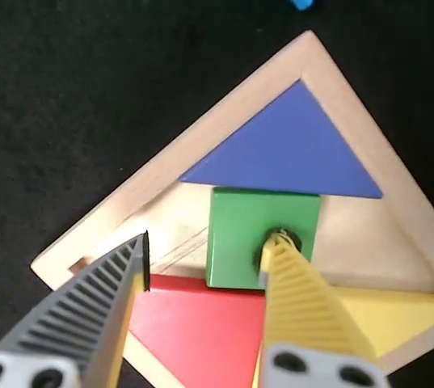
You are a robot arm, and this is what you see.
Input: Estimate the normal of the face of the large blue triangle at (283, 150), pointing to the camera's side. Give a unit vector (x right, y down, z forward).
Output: x=0.09, y=0.36, z=-0.93
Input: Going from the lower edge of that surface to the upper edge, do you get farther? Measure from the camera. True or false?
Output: False.
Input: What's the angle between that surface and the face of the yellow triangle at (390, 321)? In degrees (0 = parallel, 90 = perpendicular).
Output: 1°.
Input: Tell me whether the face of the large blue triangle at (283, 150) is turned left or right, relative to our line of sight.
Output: Right.
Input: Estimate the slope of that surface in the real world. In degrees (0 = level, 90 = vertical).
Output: 1°.
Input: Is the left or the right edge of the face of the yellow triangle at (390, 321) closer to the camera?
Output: Left.
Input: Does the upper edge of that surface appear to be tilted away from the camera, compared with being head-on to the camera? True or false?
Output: False.
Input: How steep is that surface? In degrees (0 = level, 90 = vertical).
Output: 1°.
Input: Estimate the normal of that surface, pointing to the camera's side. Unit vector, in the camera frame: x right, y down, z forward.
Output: x=0.07, y=0.35, z=-0.93
